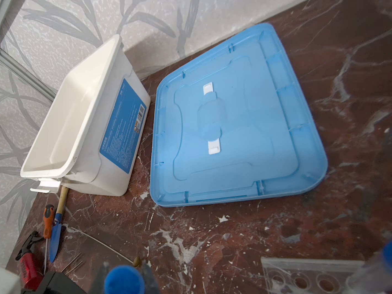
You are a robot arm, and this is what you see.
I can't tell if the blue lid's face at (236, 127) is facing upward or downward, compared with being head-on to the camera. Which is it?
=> upward
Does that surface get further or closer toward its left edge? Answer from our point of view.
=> further
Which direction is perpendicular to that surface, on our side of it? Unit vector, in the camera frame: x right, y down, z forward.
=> (-0.37, -0.50, -0.78)
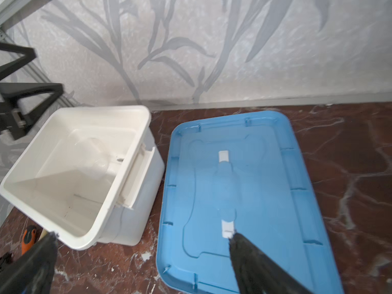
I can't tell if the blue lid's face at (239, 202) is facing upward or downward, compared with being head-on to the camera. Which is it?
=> upward
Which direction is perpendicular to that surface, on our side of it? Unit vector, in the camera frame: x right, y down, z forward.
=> (-0.19, -0.54, -0.82)
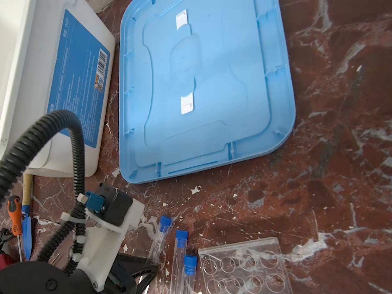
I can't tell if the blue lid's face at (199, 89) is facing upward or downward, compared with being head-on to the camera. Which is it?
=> upward
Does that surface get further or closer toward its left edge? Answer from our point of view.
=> further
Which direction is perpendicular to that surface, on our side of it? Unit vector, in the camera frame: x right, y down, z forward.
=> (-0.42, -0.32, -0.85)
